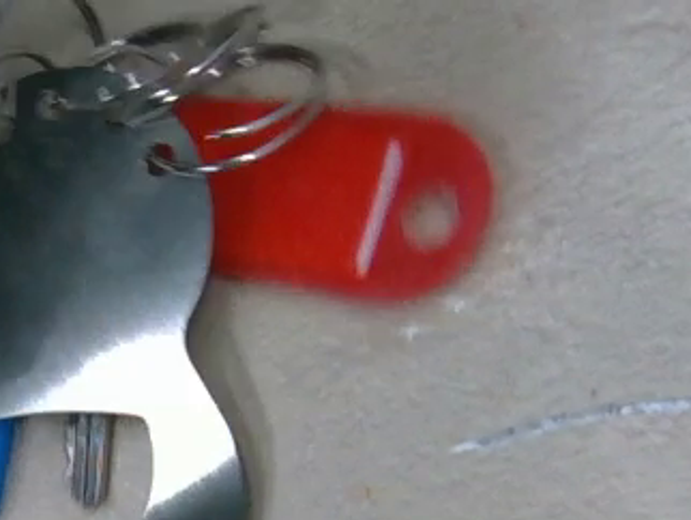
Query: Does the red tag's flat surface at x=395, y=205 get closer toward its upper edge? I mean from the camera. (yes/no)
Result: No
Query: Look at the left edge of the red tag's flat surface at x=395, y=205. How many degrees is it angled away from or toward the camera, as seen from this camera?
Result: 13 degrees away from the camera
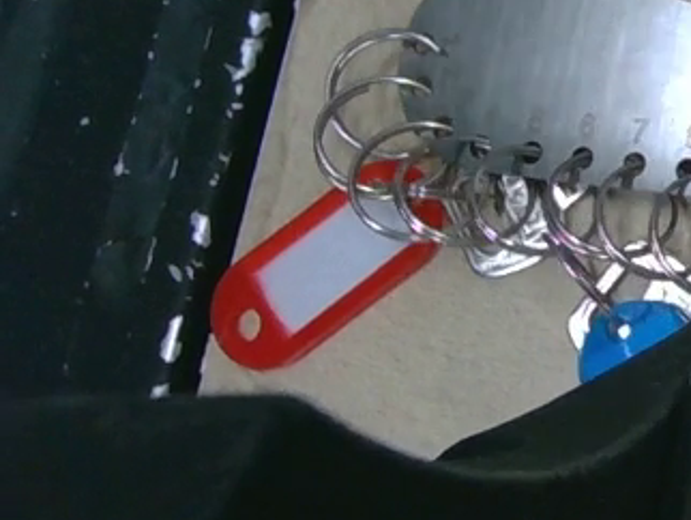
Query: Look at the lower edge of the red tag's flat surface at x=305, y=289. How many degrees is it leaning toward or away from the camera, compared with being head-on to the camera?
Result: 1 degree away from the camera
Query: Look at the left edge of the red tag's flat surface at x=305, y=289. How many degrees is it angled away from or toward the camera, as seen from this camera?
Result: 36 degrees away from the camera
